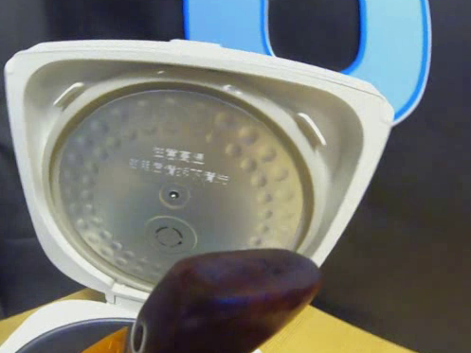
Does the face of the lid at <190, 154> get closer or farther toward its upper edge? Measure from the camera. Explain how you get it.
Normal (right, down, forward): [-0.02, 0.46, -0.89]
Result: Closer

